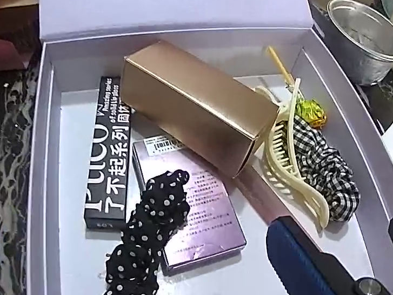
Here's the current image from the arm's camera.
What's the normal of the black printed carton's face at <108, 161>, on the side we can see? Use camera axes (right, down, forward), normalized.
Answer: x=0.15, y=-0.53, z=-0.83
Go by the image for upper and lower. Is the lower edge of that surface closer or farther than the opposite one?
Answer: Closer.
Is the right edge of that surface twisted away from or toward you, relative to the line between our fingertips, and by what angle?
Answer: Toward by 2°.
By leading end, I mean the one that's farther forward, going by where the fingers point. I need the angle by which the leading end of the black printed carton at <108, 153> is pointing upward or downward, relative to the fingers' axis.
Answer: Up by 38°.
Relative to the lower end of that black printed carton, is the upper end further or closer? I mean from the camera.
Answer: Further.
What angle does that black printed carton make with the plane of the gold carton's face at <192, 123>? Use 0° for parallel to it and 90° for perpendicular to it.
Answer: 46°.
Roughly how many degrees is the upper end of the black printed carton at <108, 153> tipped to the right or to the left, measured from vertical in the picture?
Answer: Right by 3°.
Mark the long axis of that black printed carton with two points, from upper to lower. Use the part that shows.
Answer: <113, 76> and <105, 230>
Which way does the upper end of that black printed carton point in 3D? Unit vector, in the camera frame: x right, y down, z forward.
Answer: x=-0.11, y=-0.84, z=0.53
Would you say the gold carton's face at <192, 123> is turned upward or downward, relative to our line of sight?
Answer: Down.
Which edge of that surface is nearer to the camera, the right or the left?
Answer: Right.
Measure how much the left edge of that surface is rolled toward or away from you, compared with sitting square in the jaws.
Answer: Away by 42°.
